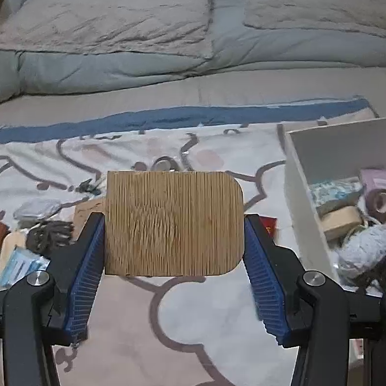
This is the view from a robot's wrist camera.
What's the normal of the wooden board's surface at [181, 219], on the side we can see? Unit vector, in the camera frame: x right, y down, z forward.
(0.05, -0.16, -0.99)
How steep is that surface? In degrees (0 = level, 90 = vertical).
34 degrees.
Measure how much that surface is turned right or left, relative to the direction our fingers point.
Left by 1 degree.
